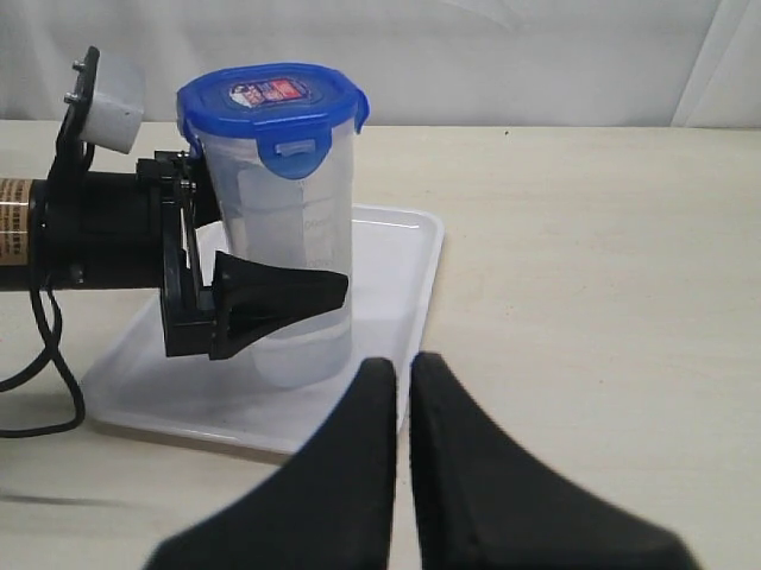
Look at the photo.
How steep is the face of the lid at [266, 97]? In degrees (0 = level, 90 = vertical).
1°
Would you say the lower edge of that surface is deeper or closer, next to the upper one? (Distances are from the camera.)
closer
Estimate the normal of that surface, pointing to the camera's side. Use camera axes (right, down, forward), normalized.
(-0.01, -0.78, -0.63)
